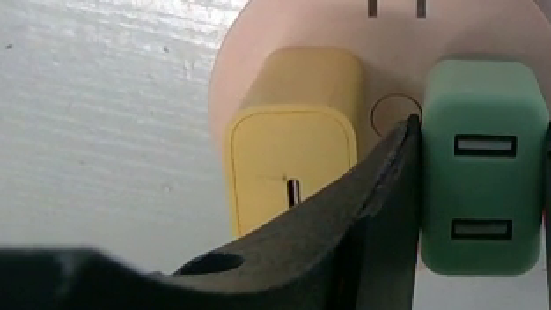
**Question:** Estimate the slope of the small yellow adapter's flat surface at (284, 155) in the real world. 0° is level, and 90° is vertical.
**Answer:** 3 deg

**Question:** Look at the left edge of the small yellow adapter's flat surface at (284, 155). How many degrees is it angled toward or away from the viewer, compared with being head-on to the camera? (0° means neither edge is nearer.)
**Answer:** 6 deg away

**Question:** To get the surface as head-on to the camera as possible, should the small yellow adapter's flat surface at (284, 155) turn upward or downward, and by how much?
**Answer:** turn it 28 deg up

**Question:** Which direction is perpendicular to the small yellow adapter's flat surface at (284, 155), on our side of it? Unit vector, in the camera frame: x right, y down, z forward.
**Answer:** (-0.11, 0.46, -0.88)

